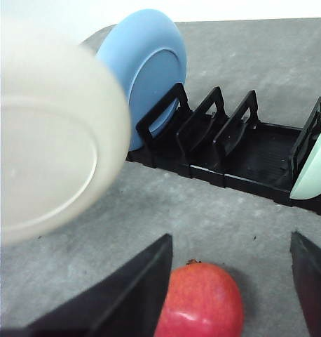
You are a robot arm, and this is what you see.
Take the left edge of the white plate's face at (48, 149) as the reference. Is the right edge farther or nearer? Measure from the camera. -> farther
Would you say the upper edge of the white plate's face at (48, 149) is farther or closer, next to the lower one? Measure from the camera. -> closer
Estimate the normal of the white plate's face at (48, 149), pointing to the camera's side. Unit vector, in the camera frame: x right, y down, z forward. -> (0.45, 0.37, -0.81)
